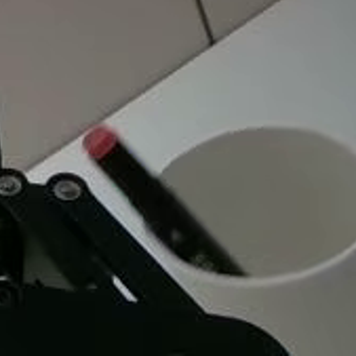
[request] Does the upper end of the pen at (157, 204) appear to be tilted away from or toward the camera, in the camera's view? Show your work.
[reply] Ends: upper (89, 131); lower (233, 285)
Axis, lower to upper (right, down, forward): [-0.62, -0.65, -0.45]
Result: toward the camera
